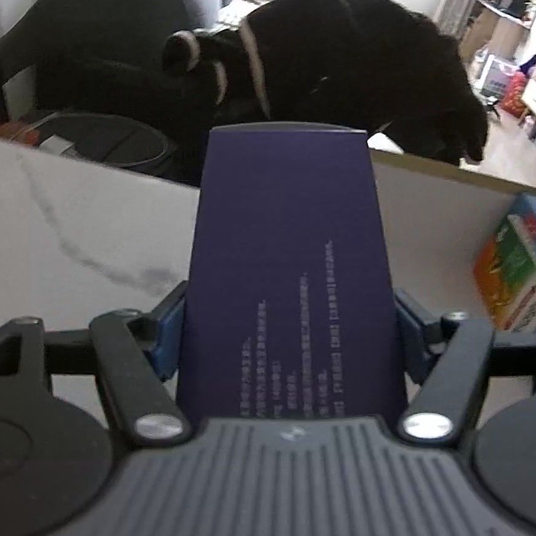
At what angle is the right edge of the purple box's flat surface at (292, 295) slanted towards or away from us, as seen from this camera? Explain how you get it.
Normal (right, down, forward): (-0.06, -0.46, -0.89)
Result: towards by 1°

